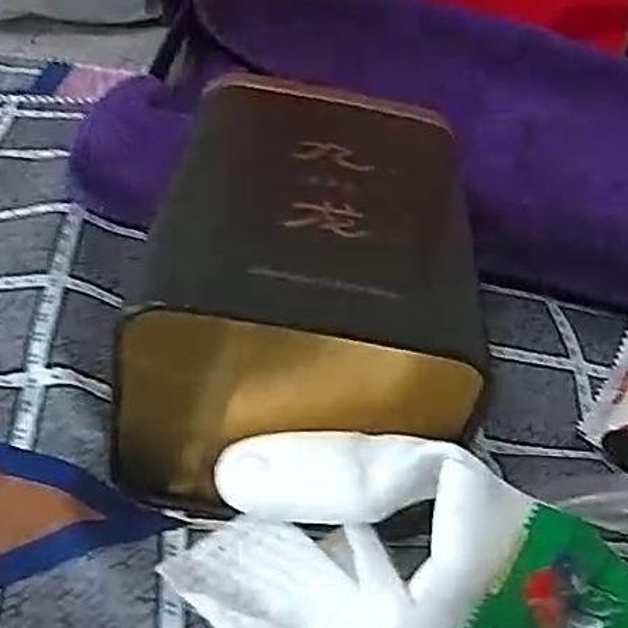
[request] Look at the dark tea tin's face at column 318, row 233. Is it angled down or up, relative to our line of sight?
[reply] Up.
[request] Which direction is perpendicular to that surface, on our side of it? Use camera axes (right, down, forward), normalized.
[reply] [0.18, -0.76, -0.62]
